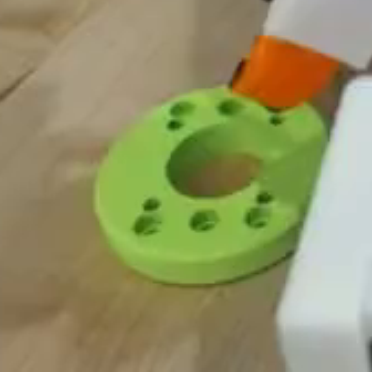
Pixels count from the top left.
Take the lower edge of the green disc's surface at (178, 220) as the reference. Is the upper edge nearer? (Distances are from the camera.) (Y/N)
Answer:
N
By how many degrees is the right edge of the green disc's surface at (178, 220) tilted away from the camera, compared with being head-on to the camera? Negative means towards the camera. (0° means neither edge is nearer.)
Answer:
-16
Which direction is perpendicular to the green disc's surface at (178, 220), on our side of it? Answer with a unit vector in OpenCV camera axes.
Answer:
x=-0.21, y=-0.62, z=-0.75
